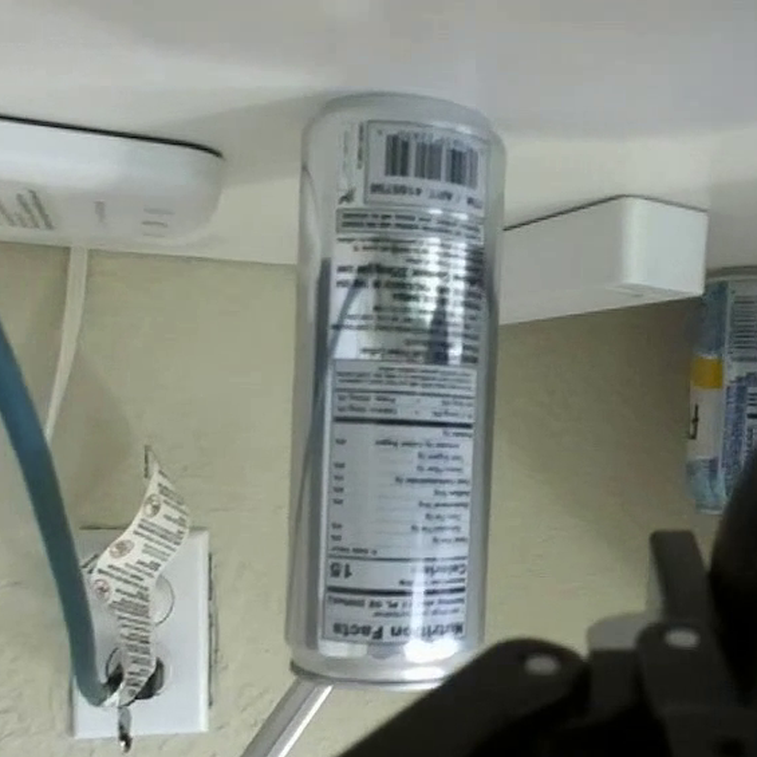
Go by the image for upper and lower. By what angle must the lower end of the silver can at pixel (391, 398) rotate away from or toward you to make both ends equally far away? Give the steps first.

Ends: lower (388, 686); upper (393, 94)
Axis, upper to lower (right, down, forward): [-0.02, 1.00, -0.06]
Result: Turn it 3° away from me

